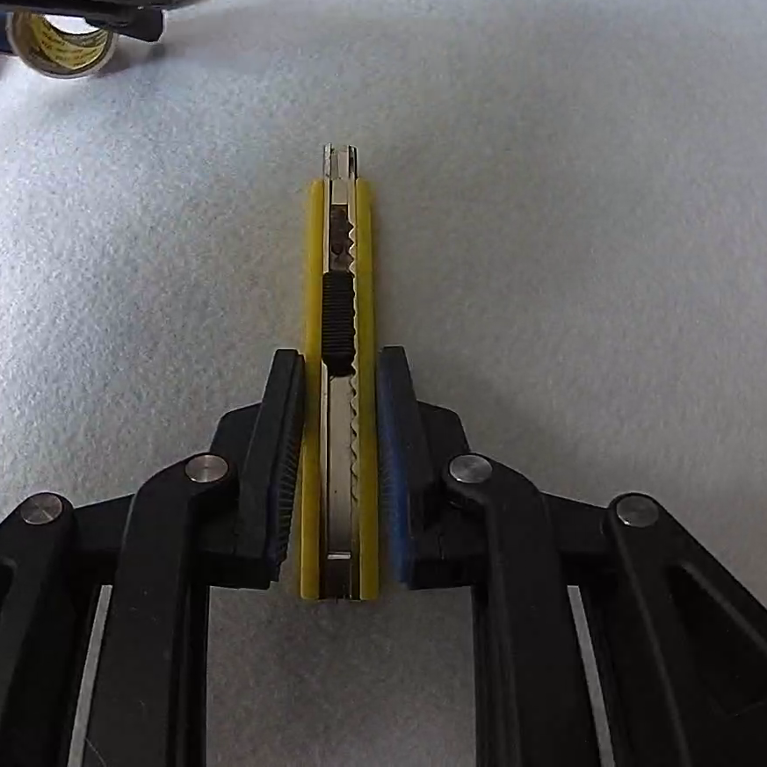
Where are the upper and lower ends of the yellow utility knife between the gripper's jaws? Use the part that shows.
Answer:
[343, 146] and [339, 599]
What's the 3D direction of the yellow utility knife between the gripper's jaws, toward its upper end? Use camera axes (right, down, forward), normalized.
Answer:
x=-0.03, y=-0.93, z=0.36
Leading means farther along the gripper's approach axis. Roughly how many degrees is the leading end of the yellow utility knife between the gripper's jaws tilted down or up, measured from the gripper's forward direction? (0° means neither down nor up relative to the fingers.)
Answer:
Up by 37 degrees
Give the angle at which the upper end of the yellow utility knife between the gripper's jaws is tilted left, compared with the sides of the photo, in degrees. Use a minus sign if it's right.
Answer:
0
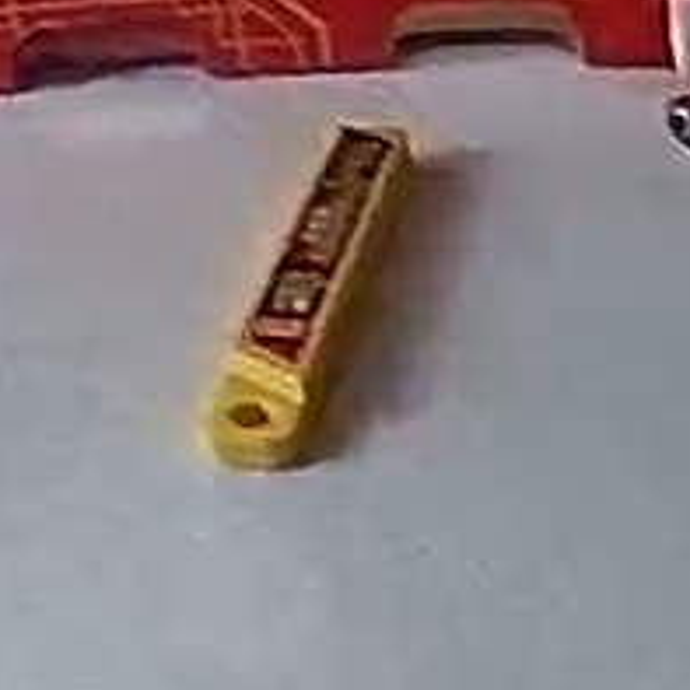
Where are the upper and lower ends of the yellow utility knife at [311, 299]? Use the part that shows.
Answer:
[384, 125] and [237, 473]
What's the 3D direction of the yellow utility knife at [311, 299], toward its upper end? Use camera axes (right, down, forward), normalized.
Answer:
x=0.22, y=-0.56, z=0.80
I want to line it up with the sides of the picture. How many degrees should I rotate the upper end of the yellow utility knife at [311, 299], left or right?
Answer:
Turn it left by 23 degrees
